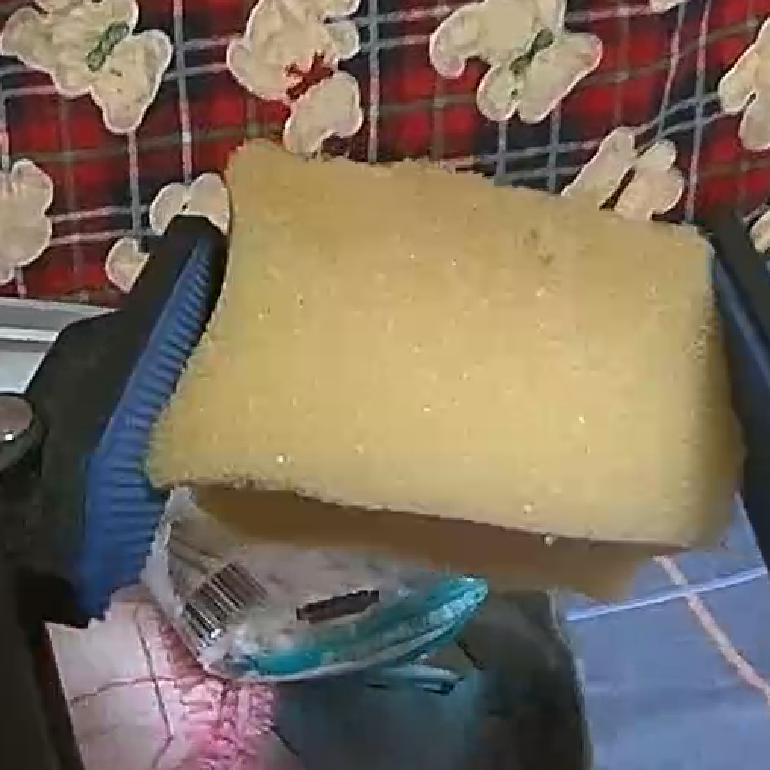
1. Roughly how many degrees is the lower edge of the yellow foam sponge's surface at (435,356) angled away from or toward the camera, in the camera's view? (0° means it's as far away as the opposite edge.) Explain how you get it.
Normal (right, down, forward): [0.12, -0.45, -0.89]
Result: 29° toward
